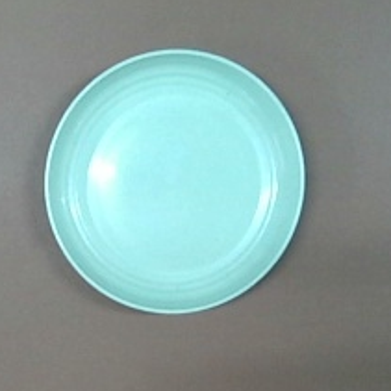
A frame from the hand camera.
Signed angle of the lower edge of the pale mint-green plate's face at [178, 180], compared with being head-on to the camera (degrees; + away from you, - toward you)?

-2

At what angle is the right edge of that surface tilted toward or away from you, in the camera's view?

Away from me by 3 degrees

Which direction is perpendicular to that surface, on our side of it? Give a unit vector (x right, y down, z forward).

[0.07, -0.01, -1.00]

